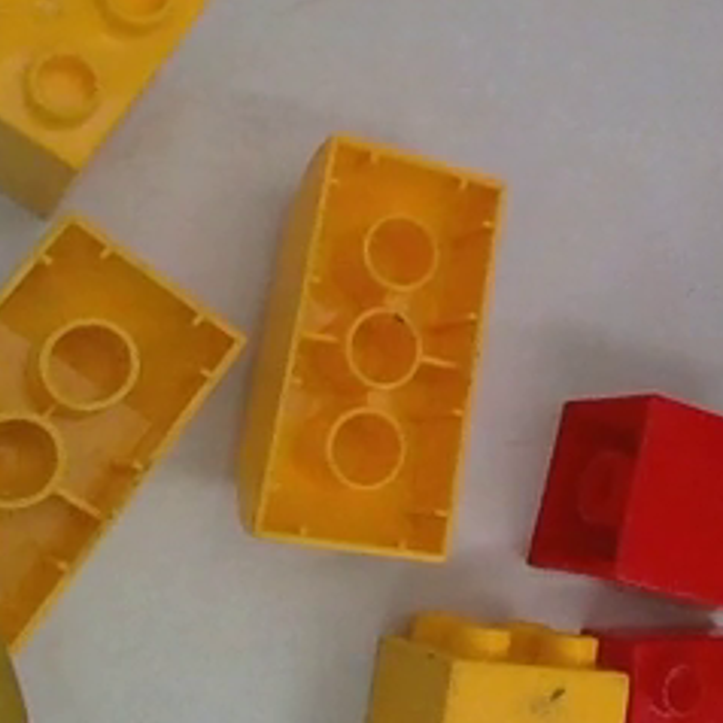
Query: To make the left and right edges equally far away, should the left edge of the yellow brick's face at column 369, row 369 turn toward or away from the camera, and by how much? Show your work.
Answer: Normal (right, down, forward): x=0.30, y=-0.08, z=-0.95
Result: turn it 18 deg away from the camera
